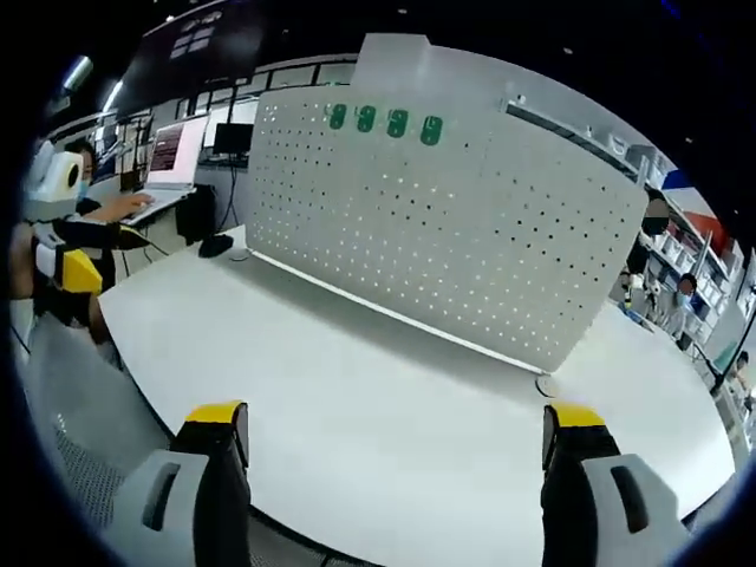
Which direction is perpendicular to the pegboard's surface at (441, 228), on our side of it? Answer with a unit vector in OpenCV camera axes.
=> [-0.39, 0.40, -0.83]
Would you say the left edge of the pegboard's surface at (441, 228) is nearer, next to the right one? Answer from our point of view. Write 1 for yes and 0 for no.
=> 0
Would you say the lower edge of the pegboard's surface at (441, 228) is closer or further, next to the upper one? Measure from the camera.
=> Further.
